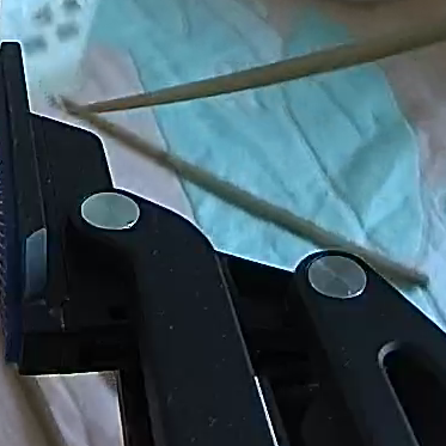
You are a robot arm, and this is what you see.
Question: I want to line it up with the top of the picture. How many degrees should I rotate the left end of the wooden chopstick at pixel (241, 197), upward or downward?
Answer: turn it 26° down

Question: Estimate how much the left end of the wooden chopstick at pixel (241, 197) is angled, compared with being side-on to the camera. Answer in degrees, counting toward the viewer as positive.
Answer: 1

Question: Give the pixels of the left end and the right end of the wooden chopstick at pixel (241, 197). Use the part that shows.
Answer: (56, 101) and (428, 283)

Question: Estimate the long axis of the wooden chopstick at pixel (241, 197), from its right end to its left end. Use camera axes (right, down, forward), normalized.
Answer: [-0.88, -0.47, -0.02]

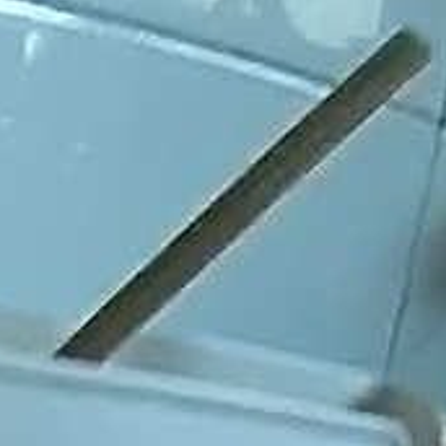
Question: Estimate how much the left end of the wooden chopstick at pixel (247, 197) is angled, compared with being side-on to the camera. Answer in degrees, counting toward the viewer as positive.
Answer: -3

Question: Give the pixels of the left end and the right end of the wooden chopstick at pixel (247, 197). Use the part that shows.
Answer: (73, 365) and (423, 37)

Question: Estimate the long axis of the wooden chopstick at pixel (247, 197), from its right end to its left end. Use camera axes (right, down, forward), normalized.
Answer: [-0.70, 0.71, 0.07]

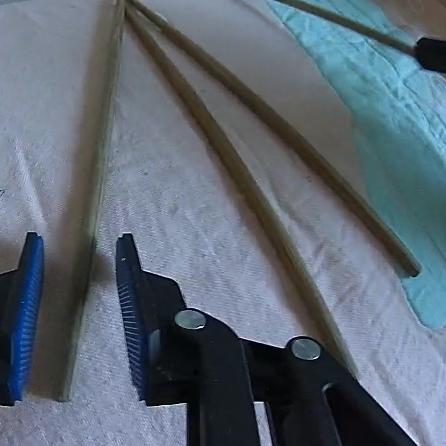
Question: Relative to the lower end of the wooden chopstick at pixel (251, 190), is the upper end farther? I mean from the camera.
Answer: yep

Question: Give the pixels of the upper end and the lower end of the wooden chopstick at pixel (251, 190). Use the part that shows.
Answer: (124, 11) and (351, 380)

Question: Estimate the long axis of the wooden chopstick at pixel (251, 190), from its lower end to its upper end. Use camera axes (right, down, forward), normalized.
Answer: [-0.49, -0.84, 0.23]

